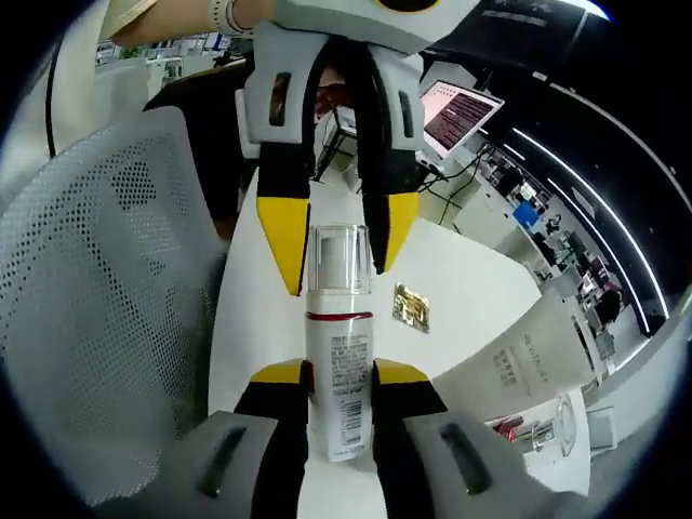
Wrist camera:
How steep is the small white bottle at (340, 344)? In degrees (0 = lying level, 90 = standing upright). 31°.
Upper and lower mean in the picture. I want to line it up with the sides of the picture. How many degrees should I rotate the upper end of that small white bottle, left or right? Turn it right by 1°.
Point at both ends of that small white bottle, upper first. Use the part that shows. (339, 225) and (343, 461)
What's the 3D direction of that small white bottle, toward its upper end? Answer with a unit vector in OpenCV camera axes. x=-0.02, y=-0.99, z=0.16
